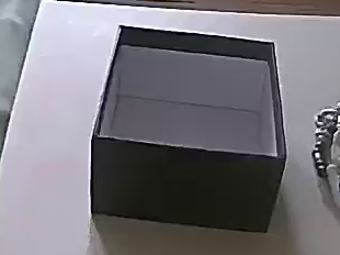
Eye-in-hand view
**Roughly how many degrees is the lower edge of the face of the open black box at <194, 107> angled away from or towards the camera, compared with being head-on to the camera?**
56 degrees towards the camera.

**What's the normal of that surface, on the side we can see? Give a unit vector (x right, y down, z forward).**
[0.03, -0.81, -0.59]

